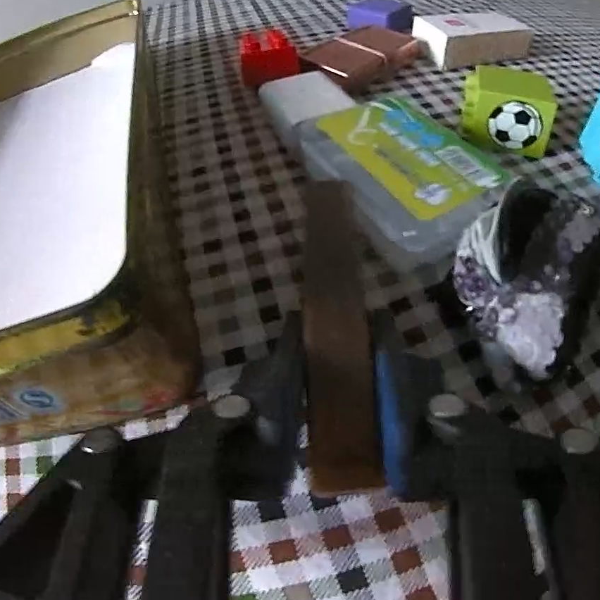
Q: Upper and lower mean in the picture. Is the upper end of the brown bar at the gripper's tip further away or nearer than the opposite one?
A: Further away
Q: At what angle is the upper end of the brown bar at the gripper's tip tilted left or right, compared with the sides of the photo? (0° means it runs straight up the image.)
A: Left by 3°
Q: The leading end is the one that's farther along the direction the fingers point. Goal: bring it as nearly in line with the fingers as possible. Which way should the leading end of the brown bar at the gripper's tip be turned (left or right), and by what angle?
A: Turn it right by 3°
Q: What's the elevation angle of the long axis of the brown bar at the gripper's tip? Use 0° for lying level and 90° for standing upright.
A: 0°
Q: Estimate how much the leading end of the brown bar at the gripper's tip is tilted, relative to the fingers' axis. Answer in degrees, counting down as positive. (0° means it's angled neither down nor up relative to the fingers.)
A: -29
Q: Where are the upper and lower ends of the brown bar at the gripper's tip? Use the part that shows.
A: (329, 181) and (347, 495)
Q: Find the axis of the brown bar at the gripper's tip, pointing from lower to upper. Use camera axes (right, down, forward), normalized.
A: x=0.01, y=-0.82, z=0.57
